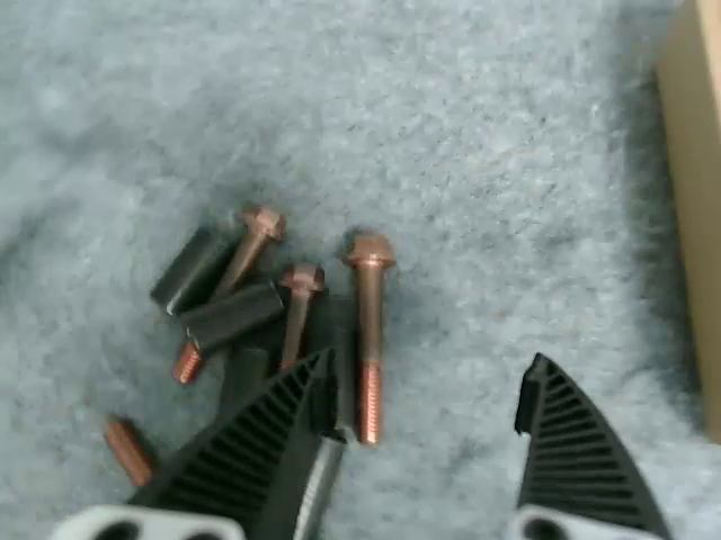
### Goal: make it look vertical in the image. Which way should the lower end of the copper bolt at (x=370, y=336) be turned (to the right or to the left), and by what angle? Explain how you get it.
Ends: lower (x=373, y=443); upper (x=368, y=234)
Result: turn it to the left by 1 degree

